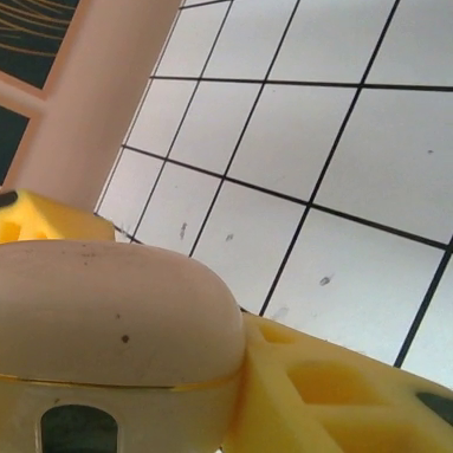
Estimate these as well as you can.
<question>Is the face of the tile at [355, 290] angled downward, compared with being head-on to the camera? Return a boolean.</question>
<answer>False</answer>
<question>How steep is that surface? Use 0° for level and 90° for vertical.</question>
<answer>0°</answer>
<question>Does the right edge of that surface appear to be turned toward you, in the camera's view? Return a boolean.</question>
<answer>True</answer>
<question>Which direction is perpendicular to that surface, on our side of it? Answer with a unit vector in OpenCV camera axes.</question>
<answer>x=-0.66, y=-0.27, z=-0.71</answer>
